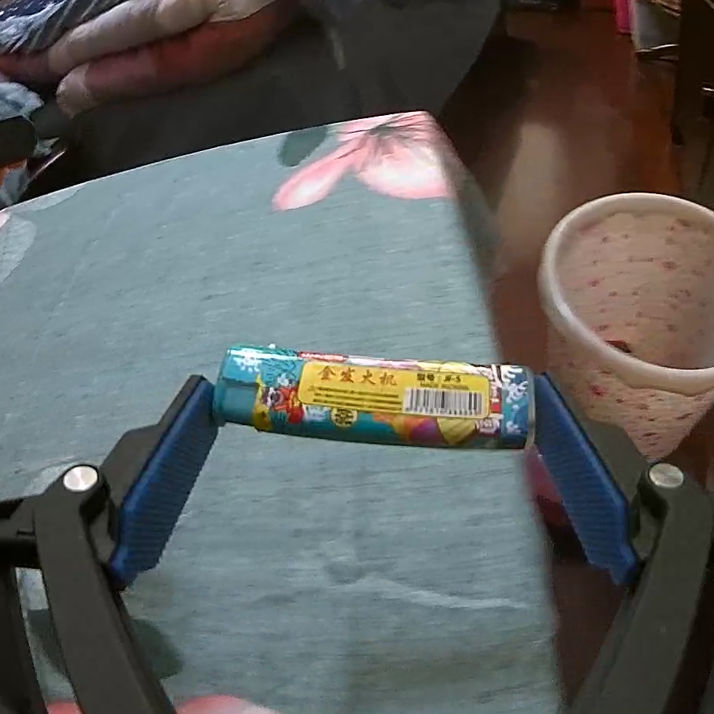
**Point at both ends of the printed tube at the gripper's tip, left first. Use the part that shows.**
(216, 386) and (532, 409)

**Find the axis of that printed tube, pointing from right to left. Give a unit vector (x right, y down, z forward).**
[-1.00, -0.08, -0.04]

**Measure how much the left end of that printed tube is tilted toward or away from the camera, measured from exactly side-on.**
toward by 5 degrees

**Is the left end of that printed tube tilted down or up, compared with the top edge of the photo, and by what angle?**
up by 4 degrees

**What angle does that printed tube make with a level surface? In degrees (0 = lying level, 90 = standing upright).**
16 degrees

